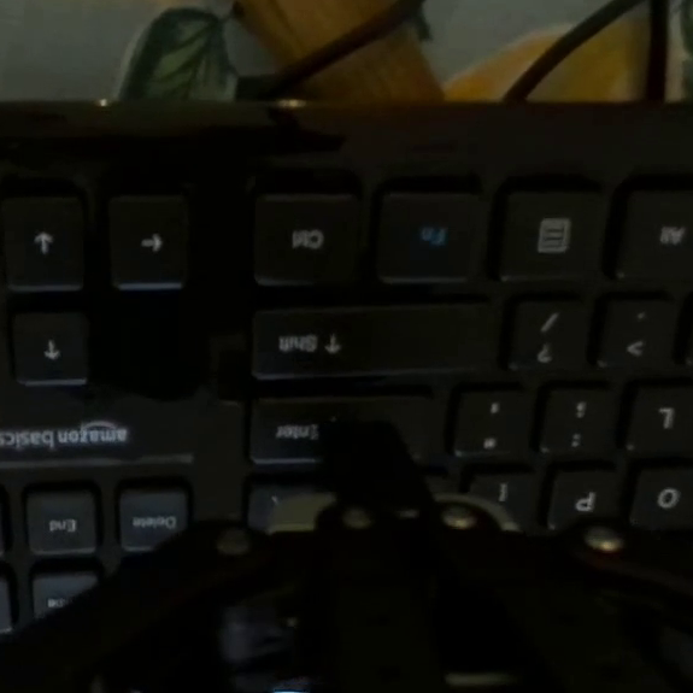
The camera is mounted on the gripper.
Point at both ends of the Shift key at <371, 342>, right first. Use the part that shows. <497, 340> and <252, 345>
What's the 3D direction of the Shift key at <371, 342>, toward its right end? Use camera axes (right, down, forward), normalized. x=0.97, y=-0.02, z=0.24
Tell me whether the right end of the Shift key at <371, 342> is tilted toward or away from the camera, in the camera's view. away
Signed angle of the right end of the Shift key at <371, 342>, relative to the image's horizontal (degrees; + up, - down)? 1
